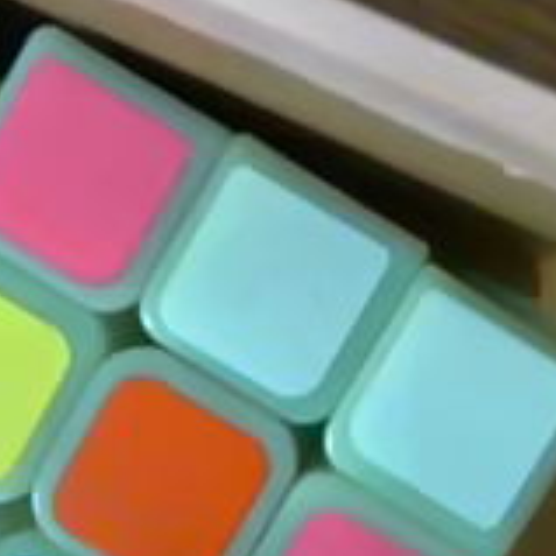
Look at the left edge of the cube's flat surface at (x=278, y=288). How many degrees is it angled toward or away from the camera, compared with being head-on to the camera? away from the camera by 7°
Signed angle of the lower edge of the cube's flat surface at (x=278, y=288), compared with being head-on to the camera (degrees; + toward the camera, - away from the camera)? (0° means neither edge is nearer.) -2
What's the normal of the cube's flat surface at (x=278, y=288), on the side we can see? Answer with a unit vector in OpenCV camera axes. x=-0.12, y=0.02, z=-0.99
